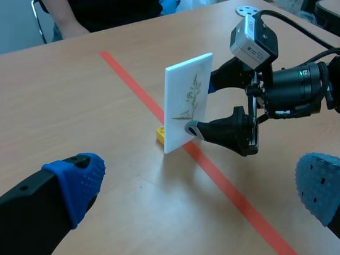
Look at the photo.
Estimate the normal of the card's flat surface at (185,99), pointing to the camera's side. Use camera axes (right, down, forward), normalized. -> (0.59, 0.52, -0.61)
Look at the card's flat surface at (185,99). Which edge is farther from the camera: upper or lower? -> Lower.
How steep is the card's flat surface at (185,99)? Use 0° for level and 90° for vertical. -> 84°.
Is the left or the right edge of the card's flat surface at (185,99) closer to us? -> Left.
